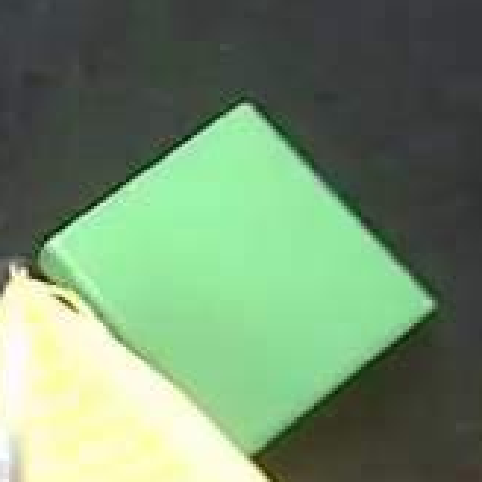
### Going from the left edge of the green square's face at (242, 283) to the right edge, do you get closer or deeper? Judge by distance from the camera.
deeper

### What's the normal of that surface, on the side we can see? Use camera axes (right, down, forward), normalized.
(0.26, -0.31, -0.91)

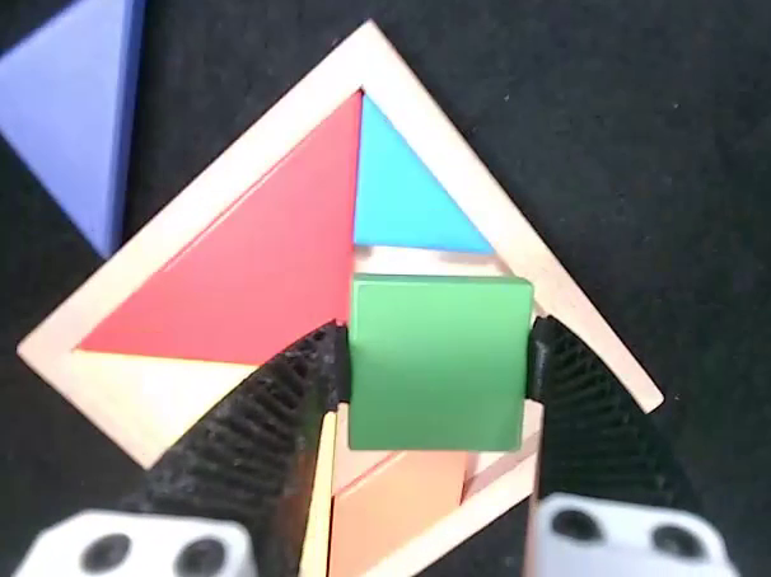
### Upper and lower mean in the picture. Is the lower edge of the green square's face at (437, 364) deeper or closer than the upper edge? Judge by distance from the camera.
deeper

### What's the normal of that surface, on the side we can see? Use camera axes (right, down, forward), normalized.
(-0.02, 0.27, -0.96)

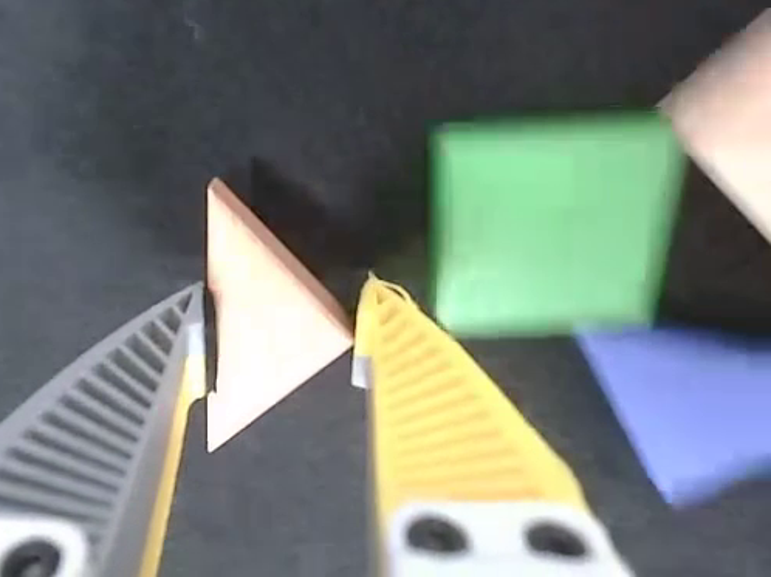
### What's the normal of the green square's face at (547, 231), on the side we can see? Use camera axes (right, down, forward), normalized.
(0.14, 0.52, -0.84)

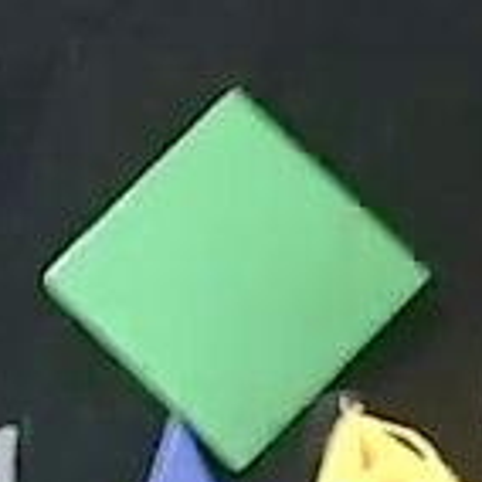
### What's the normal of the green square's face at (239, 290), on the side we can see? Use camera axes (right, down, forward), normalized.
(0.07, -0.12, -0.99)

